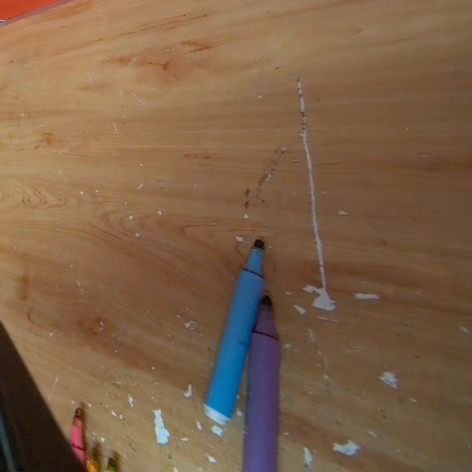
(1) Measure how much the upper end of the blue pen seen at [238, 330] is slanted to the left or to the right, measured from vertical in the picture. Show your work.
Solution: Ends: upper [258, 246]; lower [217, 421]
Result: To the right by 13 deg.
